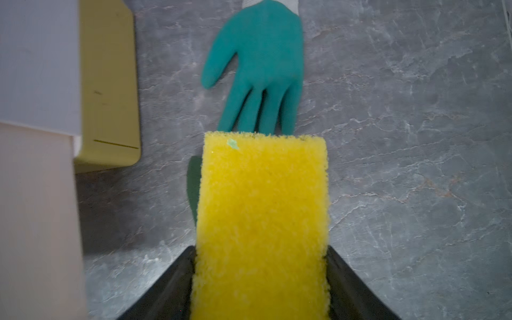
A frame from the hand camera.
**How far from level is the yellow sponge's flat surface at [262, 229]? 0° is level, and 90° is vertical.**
12 degrees

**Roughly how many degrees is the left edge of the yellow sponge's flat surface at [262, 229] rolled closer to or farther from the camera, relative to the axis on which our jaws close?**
2 degrees closer to the camera

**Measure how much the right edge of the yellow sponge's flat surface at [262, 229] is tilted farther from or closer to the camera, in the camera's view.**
4 degrees farther from the camera

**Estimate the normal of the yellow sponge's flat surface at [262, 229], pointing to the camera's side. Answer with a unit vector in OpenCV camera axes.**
x=0.04, y=-0.25, z=-0.97

